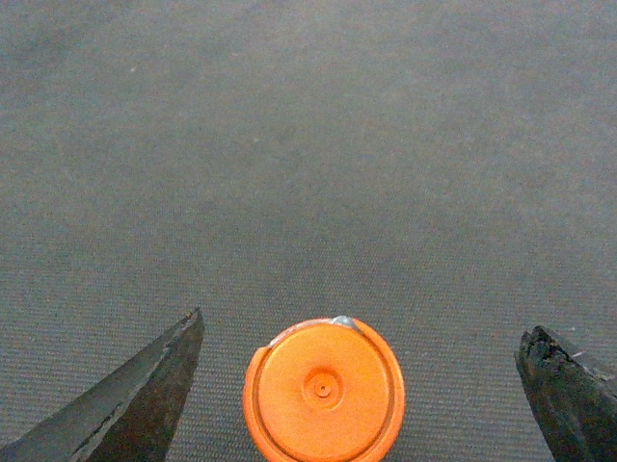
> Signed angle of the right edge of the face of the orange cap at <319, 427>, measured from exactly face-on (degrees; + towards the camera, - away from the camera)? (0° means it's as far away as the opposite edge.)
0
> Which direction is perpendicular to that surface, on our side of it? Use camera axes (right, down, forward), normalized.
[-0.03, -0.56, -0.83]
